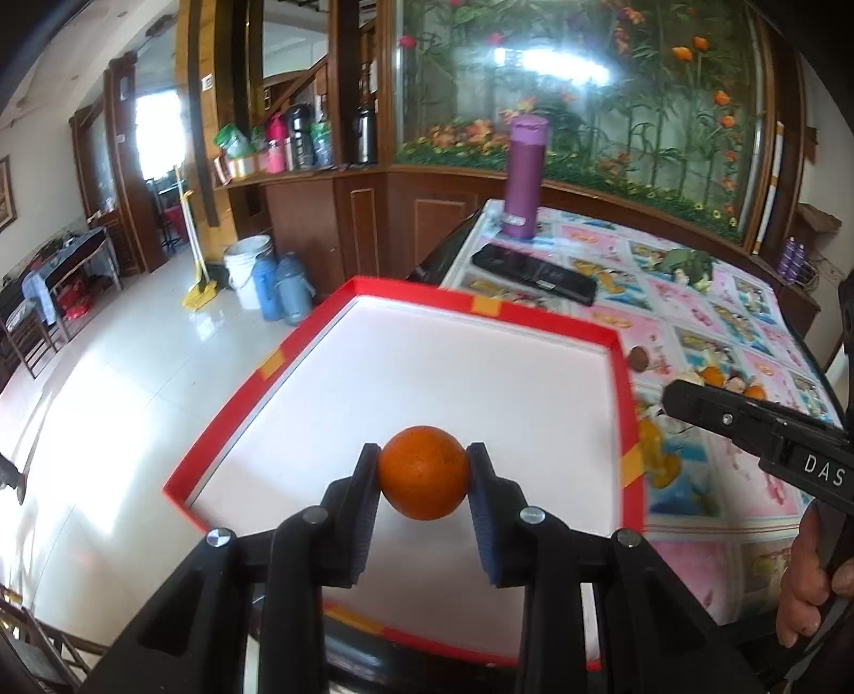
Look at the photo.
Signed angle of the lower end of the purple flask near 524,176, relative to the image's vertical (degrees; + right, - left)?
-6
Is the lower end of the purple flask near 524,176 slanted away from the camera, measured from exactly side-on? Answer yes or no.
Yes.
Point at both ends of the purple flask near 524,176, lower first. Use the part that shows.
516,238 and 529,114
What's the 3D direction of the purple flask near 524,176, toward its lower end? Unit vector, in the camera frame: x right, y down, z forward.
[-0.01, 0.77, 0.63]
